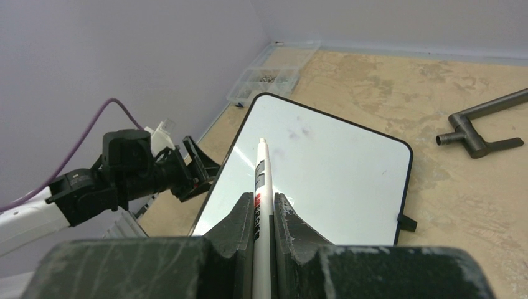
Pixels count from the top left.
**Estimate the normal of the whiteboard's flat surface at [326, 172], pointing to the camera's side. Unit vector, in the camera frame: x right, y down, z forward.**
x=0.04, y=-0.39, z=-0.92

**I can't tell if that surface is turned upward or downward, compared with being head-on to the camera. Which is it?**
up

